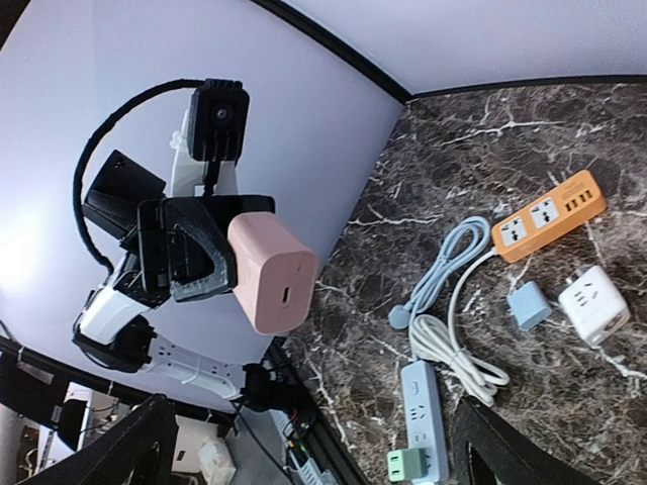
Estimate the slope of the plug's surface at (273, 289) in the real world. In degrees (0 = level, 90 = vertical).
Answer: 78°
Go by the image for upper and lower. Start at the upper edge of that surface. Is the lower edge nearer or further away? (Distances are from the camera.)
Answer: further away
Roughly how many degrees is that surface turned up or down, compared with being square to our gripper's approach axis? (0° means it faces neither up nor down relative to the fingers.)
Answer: down by 6°
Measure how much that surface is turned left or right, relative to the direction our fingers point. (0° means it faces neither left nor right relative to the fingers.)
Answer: right by 28°
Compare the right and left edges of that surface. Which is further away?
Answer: right
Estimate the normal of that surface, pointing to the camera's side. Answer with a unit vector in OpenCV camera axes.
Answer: (0.48, 0.45, -0.75)
